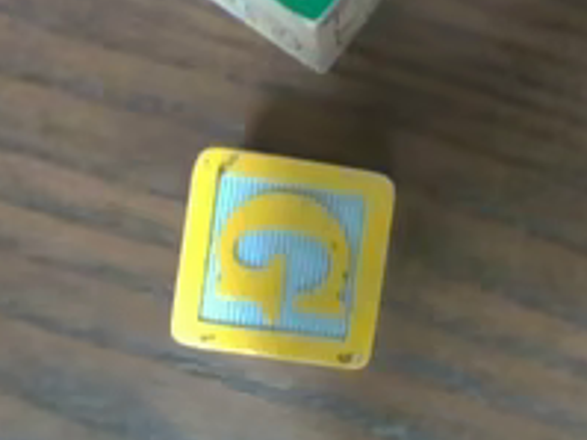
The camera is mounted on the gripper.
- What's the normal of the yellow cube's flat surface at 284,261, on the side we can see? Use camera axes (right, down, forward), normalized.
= (-0.09, -0.08, -0.99)
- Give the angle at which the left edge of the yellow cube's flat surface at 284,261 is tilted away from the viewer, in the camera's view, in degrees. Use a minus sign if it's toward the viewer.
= 6
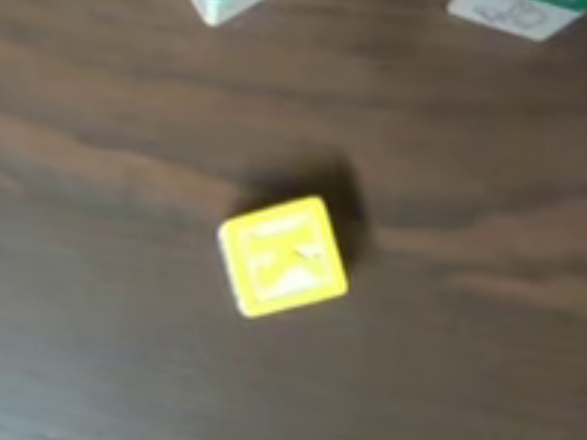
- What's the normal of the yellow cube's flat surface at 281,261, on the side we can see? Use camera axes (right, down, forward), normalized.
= (0.10, -0.06, -0.99)
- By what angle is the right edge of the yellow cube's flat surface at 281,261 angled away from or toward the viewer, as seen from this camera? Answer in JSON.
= {"direction": "away", "degrees": 5}
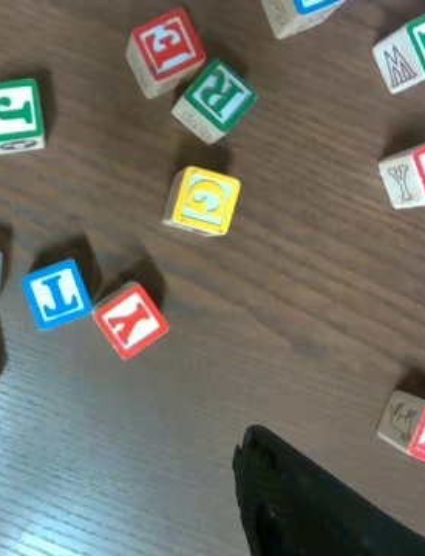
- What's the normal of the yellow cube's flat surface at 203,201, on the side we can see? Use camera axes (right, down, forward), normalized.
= (0.25, 0.08, -0.97)
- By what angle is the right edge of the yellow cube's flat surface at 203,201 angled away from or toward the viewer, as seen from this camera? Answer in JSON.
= {"direction": "away", "degrees": 13}
